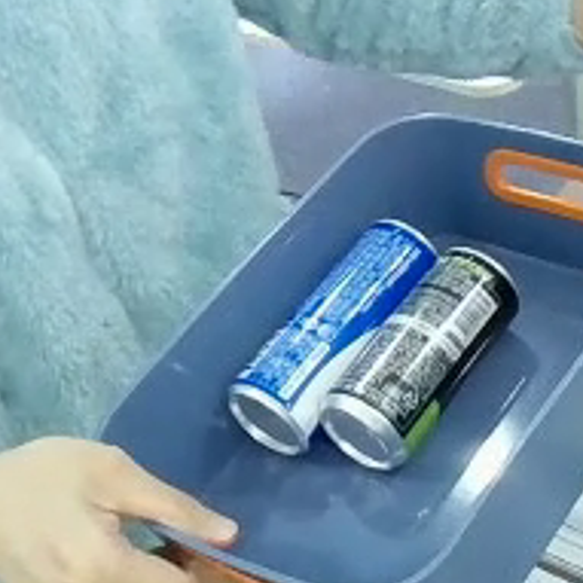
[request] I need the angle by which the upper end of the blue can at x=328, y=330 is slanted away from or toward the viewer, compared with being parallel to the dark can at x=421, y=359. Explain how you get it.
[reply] Ends: upper x=410, y=227; lower x=249, y=435
Axis, lower to upper (right, down, forward): [0.57, -0.71, 0.41]
Other ends: upper x=495, y=263; lower x=349, y=457
Other axis, lower to upper: [0.59, -0.72, 0.37]
Result: Away by 2°.
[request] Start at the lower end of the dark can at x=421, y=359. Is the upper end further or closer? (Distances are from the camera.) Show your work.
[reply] Ends: upper x=495, y=263; lower x=349, y=457
Axis, lower to upper (right, down, forward): [0.59, -0.72, 0.37]
Result: Further.
